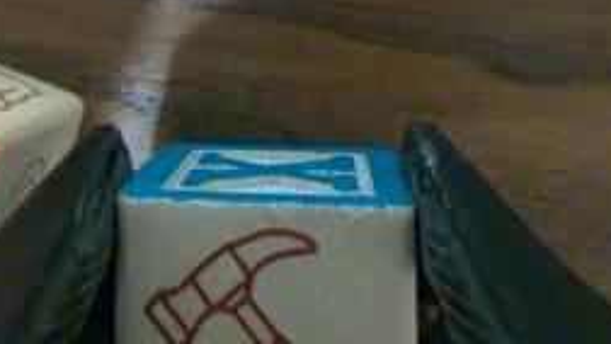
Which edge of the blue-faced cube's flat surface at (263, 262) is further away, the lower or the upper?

Lower

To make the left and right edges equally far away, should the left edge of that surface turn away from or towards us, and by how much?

Turn it away from us by 1 deg

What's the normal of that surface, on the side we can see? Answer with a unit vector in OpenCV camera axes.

[0.06, 0.19, -0.98]

